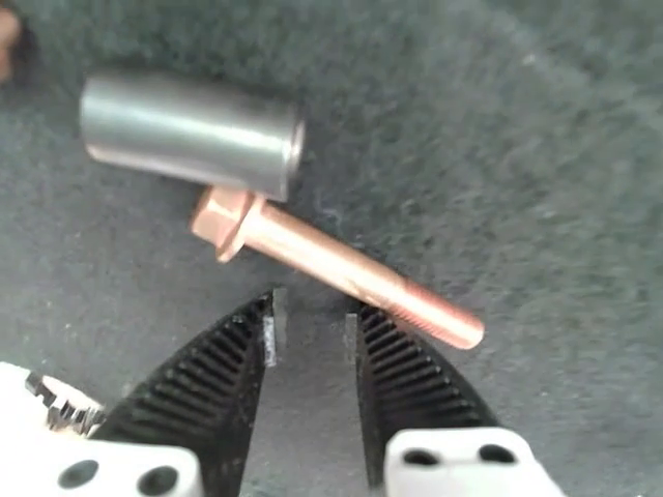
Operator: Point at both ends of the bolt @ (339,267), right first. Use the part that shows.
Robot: (482,338) and (201,198)
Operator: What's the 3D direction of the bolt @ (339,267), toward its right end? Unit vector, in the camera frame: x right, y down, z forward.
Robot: [0.86, 0.44, 0.27]
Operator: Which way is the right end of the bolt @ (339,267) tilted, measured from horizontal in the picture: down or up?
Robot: down
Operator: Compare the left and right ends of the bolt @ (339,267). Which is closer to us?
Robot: the left end
